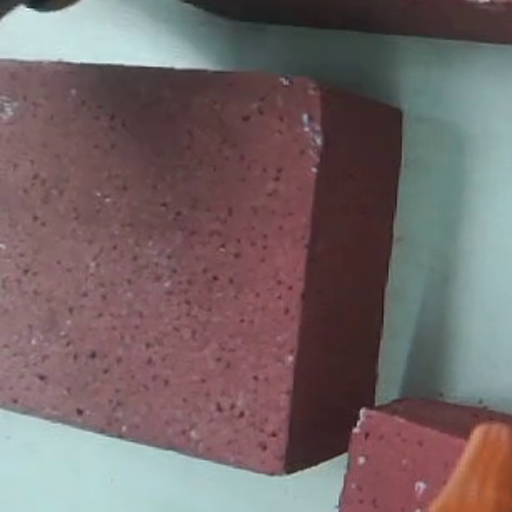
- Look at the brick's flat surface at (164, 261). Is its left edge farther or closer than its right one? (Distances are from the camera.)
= farther
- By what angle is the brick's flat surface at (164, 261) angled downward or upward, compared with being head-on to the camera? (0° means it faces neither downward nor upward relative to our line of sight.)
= 1° up
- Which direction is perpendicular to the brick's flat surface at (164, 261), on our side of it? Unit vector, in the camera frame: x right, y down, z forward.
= [-0.63, -0.02, -0.78]
